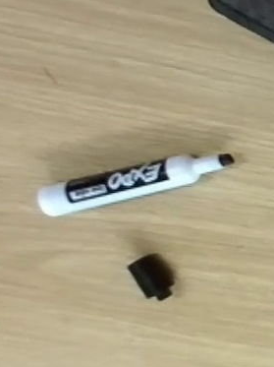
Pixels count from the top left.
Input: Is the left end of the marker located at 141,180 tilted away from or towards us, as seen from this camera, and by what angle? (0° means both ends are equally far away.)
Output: 32° away.
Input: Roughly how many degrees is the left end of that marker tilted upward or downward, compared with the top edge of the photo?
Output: 13° down.
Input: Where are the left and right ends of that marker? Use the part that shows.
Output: 38,205 and 233,158
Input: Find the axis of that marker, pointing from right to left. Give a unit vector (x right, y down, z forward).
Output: [-0.81, 0.25, 0.52]
